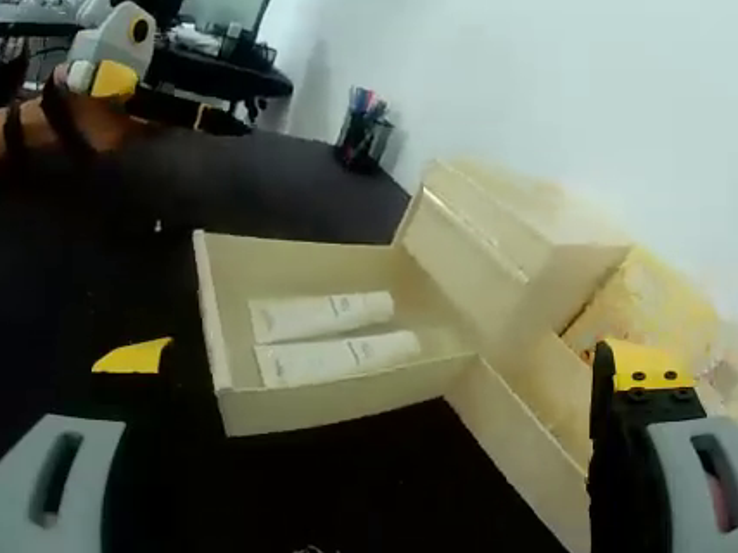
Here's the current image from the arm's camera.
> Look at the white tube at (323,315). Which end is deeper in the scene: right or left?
right
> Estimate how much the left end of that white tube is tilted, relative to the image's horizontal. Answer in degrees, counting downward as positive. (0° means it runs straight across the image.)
7
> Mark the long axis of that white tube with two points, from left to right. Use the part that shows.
(252,323) and (393,305)
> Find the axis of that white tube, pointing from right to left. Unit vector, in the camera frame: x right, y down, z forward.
[-0.92, 0.11, -0.36]
